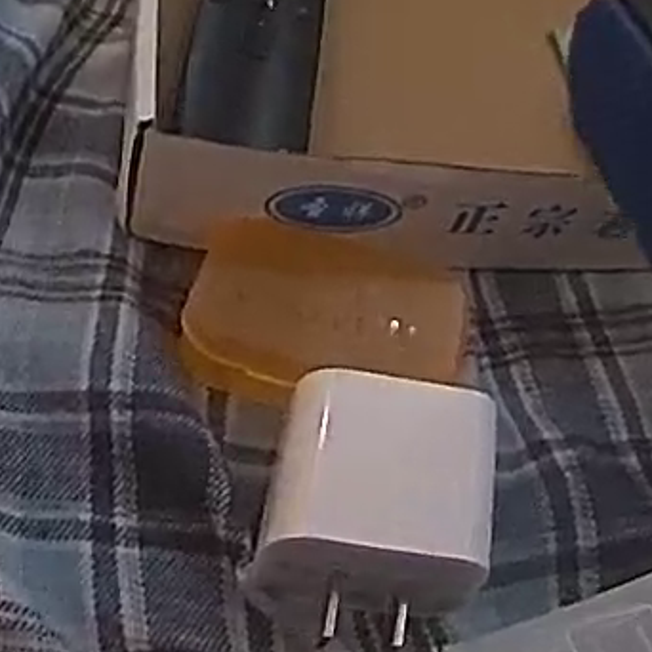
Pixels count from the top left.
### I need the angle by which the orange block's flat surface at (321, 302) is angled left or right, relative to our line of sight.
right by 15 deg

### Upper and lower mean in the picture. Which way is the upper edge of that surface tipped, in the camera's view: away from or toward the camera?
away from the camera

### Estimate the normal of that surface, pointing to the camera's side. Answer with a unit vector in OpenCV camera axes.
[0.21, -0.59, -0.78]

